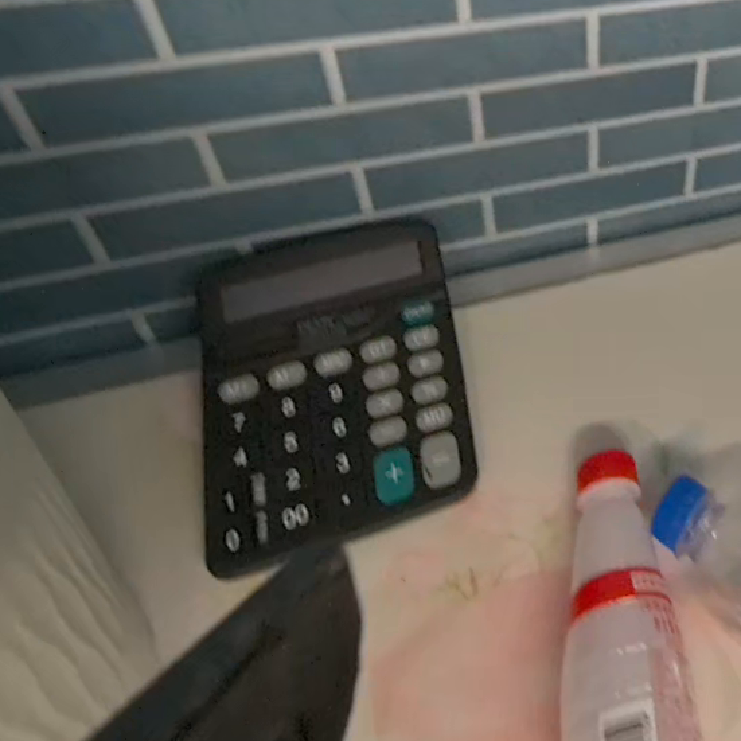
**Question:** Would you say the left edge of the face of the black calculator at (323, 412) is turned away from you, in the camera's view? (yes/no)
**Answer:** Yes

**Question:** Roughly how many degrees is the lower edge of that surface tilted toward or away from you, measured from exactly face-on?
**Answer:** Toward me by 20 degrees

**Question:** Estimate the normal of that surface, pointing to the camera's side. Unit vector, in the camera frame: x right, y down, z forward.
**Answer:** (-0.16, -0.37, -0.91)

